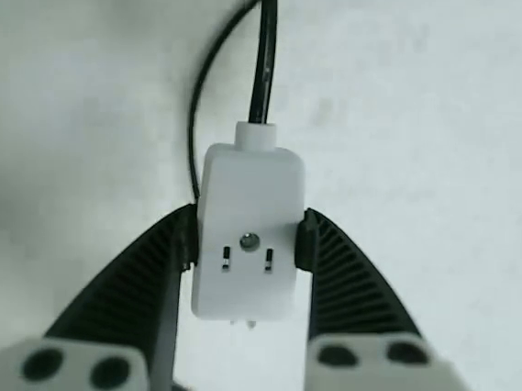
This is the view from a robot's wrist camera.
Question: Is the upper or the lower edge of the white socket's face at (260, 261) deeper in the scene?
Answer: Lower

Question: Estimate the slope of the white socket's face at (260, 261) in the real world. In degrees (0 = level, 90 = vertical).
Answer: 13°

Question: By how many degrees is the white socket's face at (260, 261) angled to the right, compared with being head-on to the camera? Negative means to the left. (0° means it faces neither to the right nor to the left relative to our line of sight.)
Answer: 7

